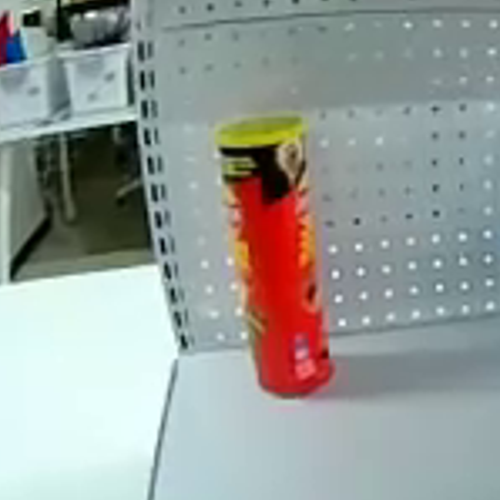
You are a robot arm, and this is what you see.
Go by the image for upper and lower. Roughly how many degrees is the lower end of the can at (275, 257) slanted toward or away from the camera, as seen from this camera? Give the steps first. Ends: lower (299, 395); upper (263, 117)
Axis, upper to lower (right, down, forward): [0.14, 0.92, 0.37]
Result: away by 23°
